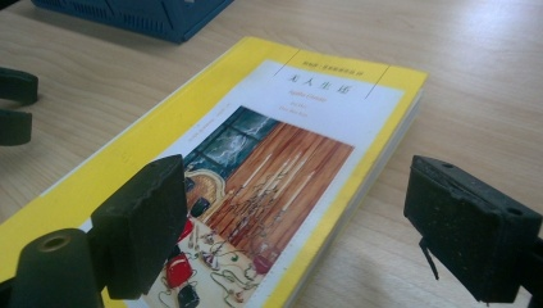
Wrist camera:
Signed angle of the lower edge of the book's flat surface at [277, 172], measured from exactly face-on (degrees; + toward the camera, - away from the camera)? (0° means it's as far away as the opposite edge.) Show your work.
Normal (right, down, forward): (-0.18, -0.59, -0.79)
Result: 33
